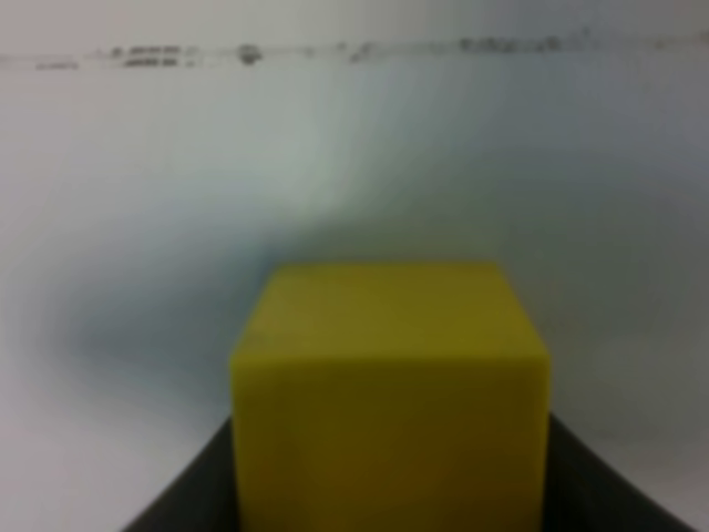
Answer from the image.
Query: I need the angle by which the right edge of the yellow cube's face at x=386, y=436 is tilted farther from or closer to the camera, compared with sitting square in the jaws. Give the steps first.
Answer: Normal (right, down, forward): (-0.04, 0.27, -0.96)
Line between the fingertips: (1.00, 0.01, 0.03)
Result: Closer to the camera by 4 degrees.
